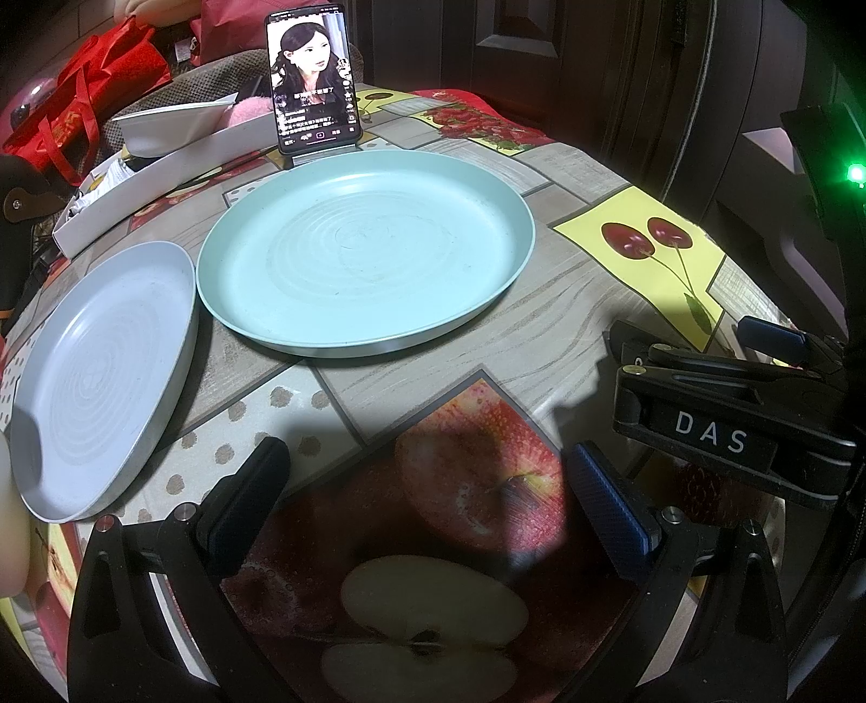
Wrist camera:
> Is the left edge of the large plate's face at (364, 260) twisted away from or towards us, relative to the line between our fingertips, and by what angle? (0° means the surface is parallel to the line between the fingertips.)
0 degrees.
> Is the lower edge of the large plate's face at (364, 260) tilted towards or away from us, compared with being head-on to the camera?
Towards.
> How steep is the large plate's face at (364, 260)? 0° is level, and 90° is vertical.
0 degrees.
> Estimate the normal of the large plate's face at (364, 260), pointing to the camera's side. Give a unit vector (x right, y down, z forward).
(0.02, -0.55, -0.84)
